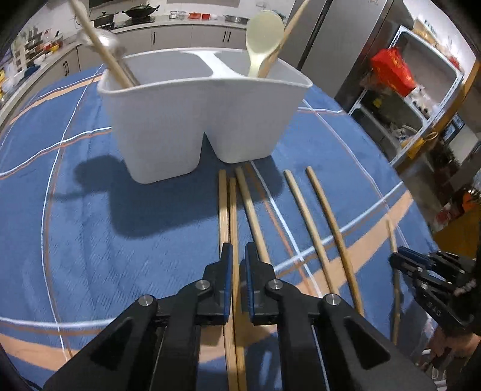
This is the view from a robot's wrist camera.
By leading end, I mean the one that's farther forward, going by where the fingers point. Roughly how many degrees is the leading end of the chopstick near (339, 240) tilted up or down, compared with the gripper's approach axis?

up by 47°

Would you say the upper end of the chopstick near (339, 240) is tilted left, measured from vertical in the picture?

yes

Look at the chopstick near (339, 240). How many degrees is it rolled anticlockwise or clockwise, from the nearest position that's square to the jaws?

anticlockwise by 18°

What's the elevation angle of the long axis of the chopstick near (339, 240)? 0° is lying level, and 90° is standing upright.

0°

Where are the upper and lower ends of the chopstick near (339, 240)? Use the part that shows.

(307, 167) and (360, 317)

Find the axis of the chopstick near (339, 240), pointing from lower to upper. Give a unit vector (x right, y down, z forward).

[-0.23, -0.85, 0.47]

